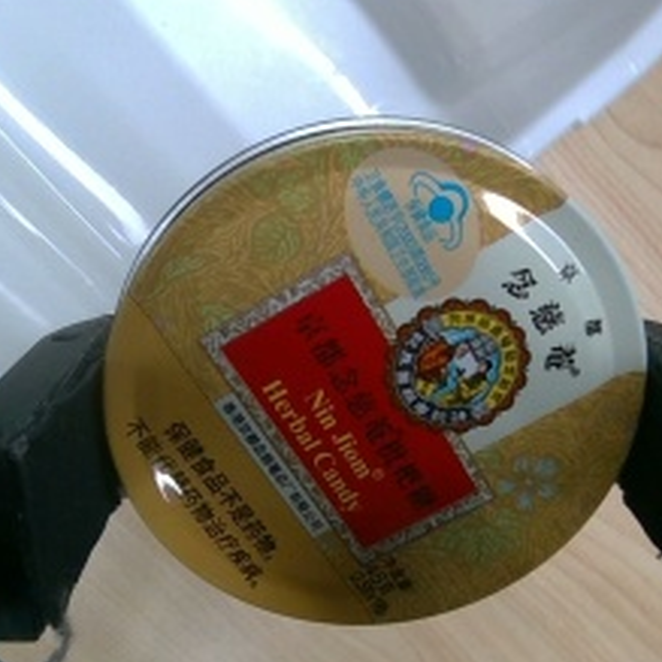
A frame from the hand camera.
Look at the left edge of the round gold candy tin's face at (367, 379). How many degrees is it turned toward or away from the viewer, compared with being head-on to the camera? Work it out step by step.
Normal (right, down, forward): [0.06, 0.29, -0.95]
Result: Toward by 7 degrees
